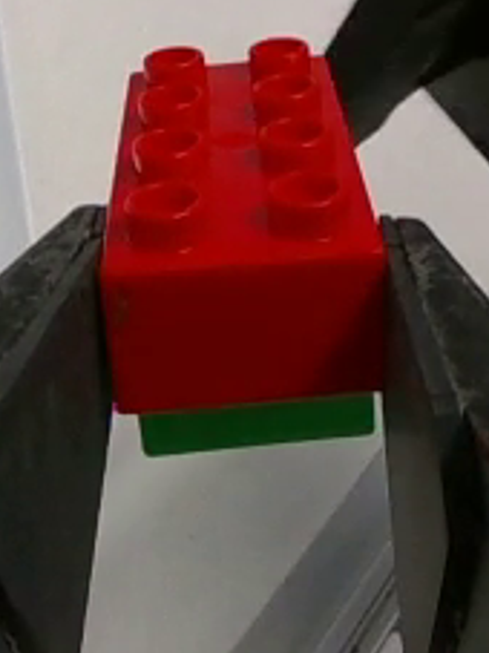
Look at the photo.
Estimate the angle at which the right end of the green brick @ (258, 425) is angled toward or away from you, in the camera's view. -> Toward by 3 degrees
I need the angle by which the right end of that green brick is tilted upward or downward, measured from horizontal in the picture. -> Up by 6 degrees
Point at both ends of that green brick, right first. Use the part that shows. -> (374, 413) and (140, 437)
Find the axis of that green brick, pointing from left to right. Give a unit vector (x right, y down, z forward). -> [0.99, -0.10, -0.06]
